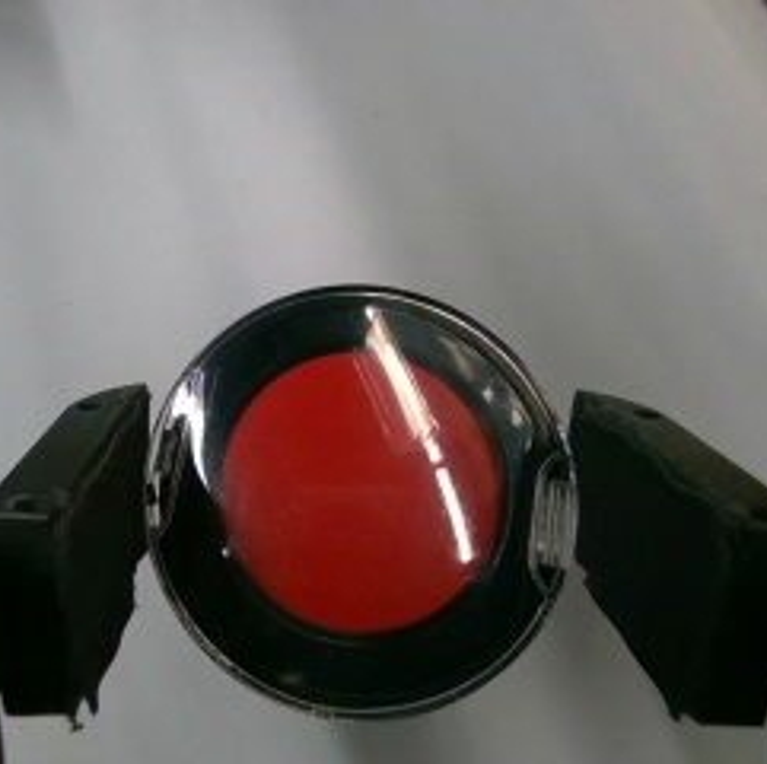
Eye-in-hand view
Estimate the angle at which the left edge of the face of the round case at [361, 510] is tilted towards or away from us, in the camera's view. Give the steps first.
Normal (right, down, forward): (0.12, -0.26, -0.96)
Result: Towards us by 5°
